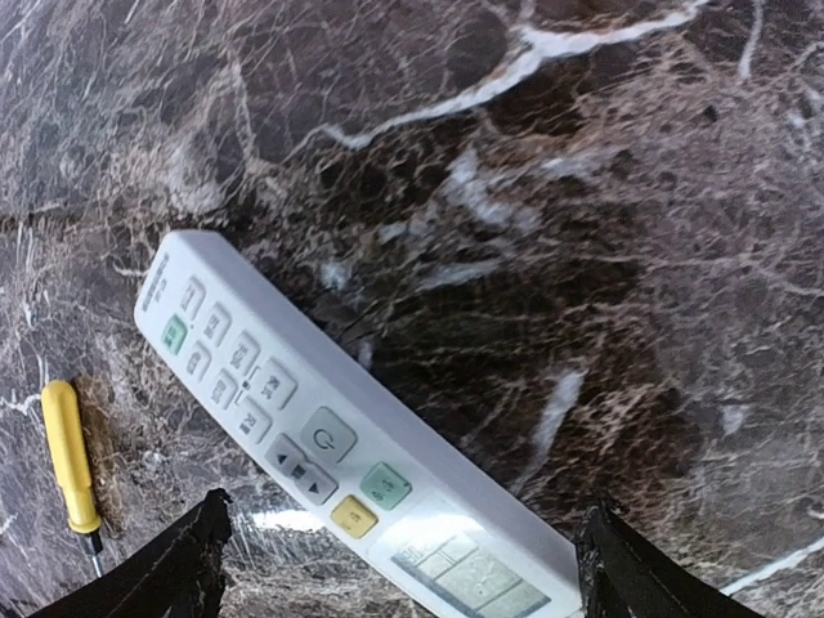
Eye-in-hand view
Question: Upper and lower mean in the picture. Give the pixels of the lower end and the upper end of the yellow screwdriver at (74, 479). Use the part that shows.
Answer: (102, 575) and (56, 381)

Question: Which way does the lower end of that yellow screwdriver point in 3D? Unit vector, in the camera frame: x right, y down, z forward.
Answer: [-0.07, 0.99, 0.15]

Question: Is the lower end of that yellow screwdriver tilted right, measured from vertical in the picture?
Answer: Yes.

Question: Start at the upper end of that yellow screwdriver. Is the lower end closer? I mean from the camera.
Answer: No.

